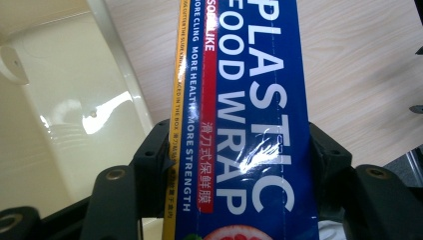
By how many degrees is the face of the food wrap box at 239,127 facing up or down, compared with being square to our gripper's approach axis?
34° up.

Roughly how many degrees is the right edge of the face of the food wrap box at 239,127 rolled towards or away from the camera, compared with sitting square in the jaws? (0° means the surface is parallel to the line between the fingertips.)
3° away.

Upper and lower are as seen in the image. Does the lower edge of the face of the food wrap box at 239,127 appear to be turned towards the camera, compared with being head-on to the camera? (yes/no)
Yes.

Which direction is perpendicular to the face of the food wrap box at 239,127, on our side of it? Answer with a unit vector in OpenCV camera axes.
(0.04, -0.28, -0.96)

